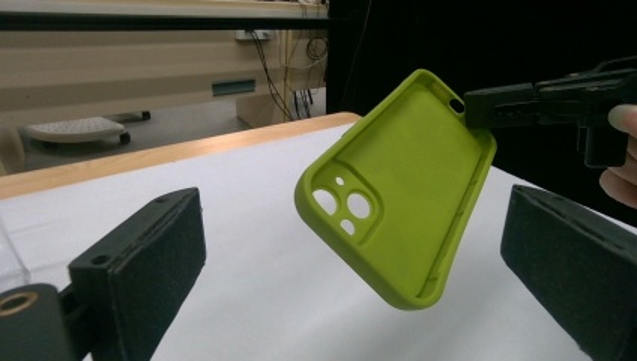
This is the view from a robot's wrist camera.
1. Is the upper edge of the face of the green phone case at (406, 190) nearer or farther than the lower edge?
farther
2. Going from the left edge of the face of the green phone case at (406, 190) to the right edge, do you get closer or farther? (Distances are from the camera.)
farther
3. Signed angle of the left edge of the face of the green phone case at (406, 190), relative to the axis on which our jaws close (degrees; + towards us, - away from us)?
26
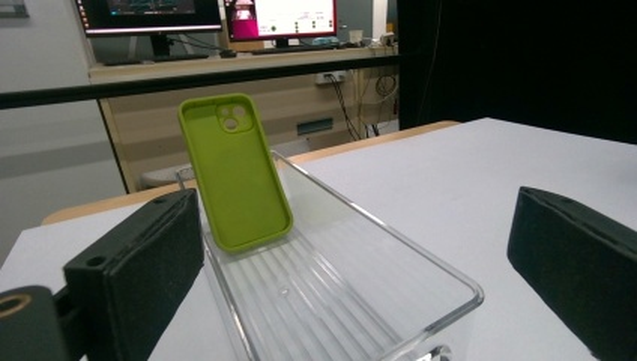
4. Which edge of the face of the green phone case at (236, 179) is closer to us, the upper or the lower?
lower
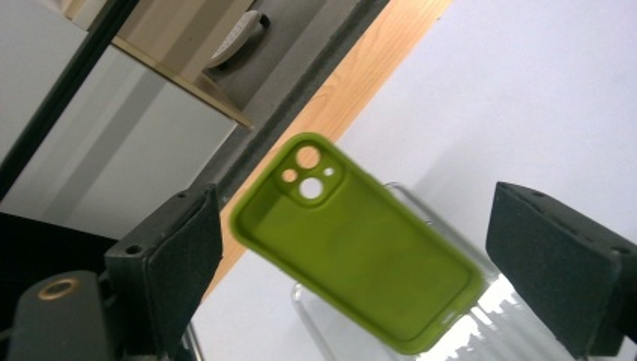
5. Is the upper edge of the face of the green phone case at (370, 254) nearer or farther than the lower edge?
nearer
